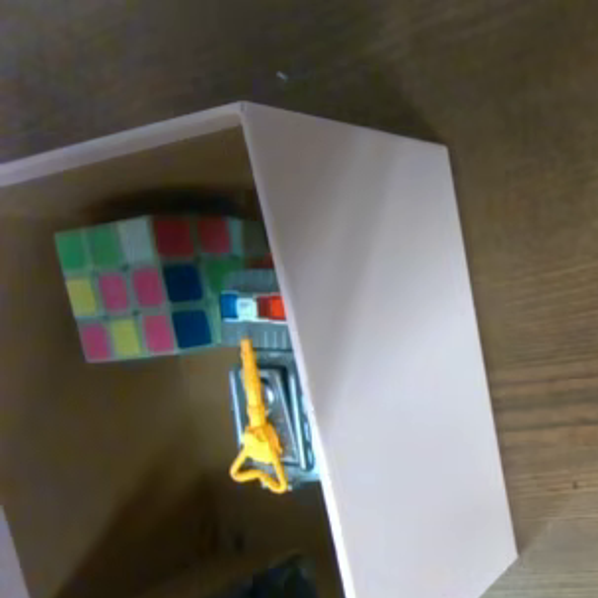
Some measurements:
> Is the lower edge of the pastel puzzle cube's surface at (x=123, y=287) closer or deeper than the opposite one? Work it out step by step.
Normal (right, down, forward): x=-0.68, y=0.13, z=-0.72
Result: deeper
